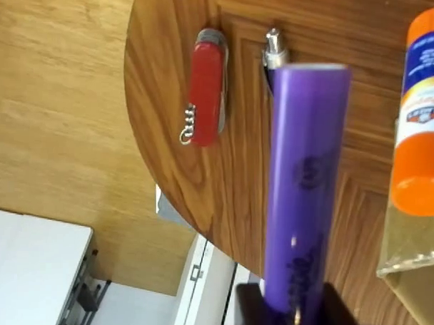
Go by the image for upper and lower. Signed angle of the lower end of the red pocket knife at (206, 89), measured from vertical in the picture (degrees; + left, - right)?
7
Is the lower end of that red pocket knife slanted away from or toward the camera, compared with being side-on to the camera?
away
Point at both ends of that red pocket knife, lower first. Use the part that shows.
(199, 146) and (214, 28)
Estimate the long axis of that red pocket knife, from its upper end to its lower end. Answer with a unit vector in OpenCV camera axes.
(-0.11, 0.60, 0.79)
